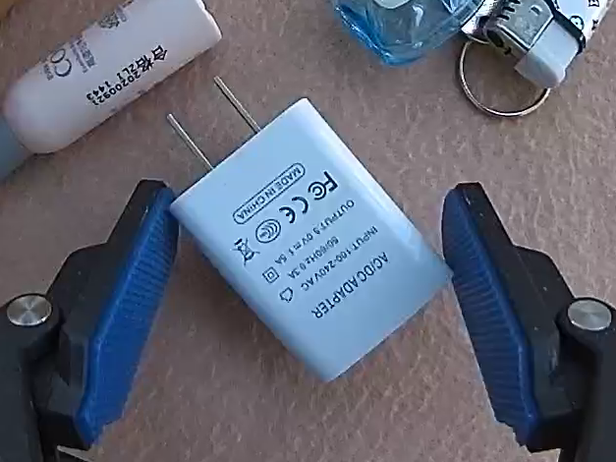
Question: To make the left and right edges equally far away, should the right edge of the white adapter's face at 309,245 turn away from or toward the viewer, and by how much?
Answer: turn it 2° toward the viewer

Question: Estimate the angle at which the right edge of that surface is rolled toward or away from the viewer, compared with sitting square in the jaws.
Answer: 2° away

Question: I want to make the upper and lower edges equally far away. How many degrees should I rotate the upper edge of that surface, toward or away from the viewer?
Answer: turn it 6° away from the viewer

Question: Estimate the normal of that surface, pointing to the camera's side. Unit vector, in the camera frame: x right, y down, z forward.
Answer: [0.04, 0.08, -1.00]

